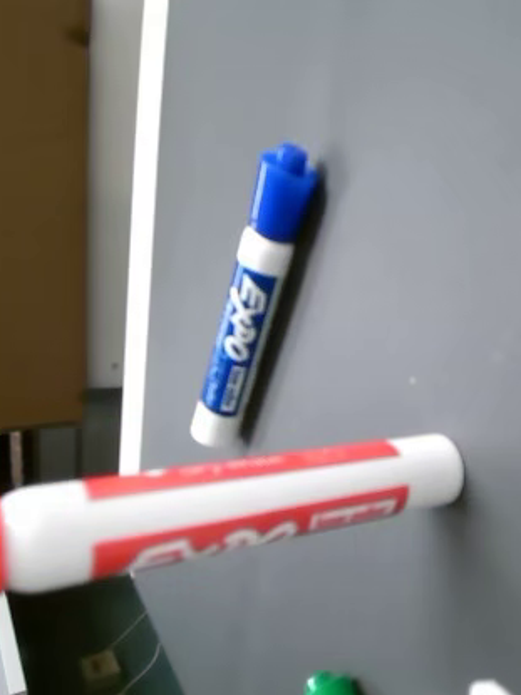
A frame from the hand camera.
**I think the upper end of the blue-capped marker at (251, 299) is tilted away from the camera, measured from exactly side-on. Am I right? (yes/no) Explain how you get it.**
Ends: upper (293, 144); lower (211, 446)
Axis, lower to upper (right, down, forward): (0.24, -0.79, -0.57)
Result: No

